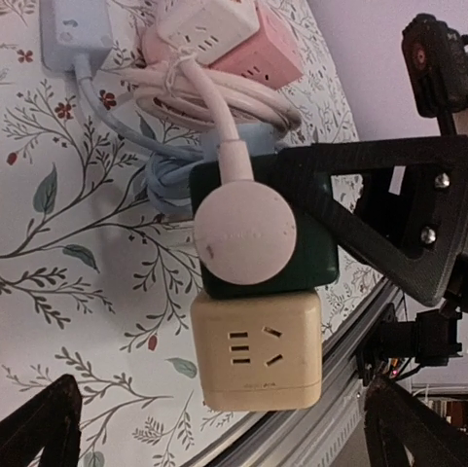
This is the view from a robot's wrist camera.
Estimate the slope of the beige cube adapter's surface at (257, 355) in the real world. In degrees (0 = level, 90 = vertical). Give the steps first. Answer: Normal (right, down, forward): [-0.14, 0.09, -0.99]
Up: [0.73, -0.17, -0.66]
Result: 57 deg
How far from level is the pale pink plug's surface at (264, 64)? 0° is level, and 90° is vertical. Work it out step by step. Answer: Normal (right, down, forward): [0.06, 0.89, -0.45]
Up: [0.73, -0.17, -0.66]
Result: 79 deg
